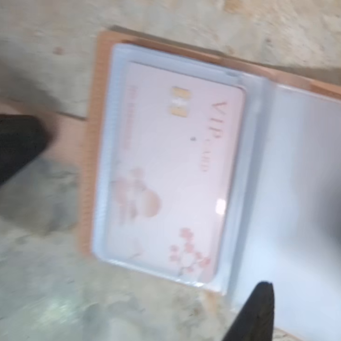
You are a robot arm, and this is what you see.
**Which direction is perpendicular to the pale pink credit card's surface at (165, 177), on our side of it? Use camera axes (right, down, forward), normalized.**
(-0.51, 0.26, -0.82)

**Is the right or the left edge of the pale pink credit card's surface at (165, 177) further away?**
left

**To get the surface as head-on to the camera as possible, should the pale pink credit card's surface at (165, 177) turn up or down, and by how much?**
turn it 19° up

